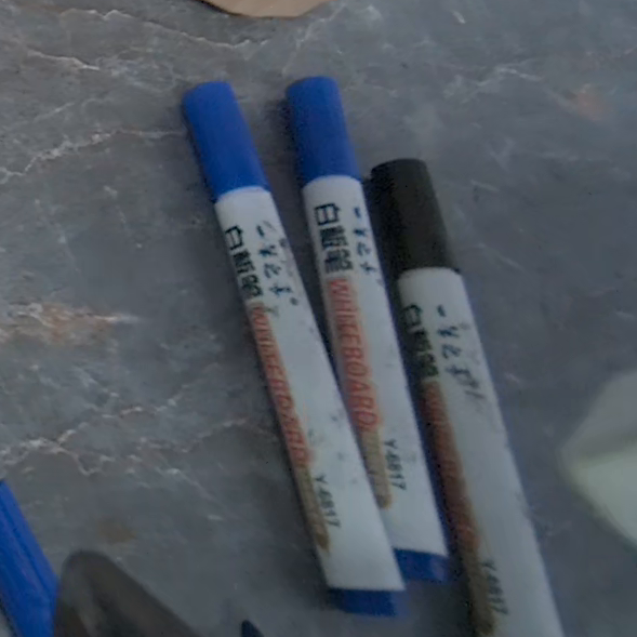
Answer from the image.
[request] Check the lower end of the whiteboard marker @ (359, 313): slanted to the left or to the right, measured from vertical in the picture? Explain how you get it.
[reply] Ends: lower (422, 581); upper (304, 79)
Result: To the right.
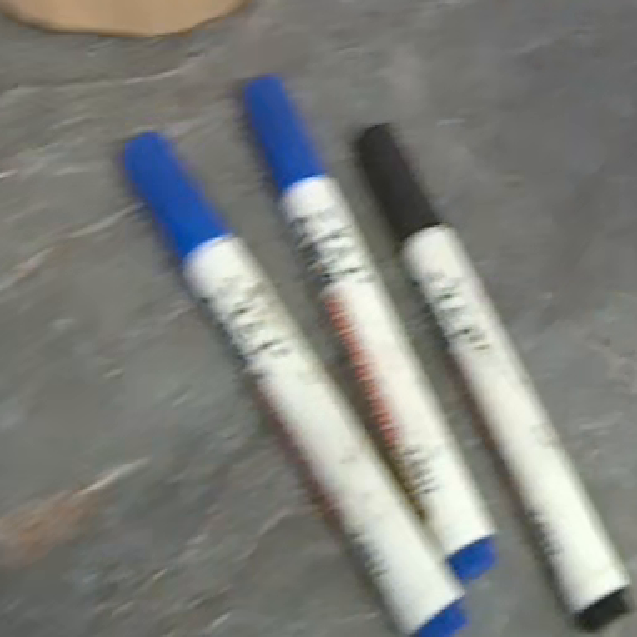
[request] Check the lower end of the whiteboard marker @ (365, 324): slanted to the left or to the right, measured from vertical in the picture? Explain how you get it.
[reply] Ends: lower (479, 577); upper (255, 78)
Result: To the right.
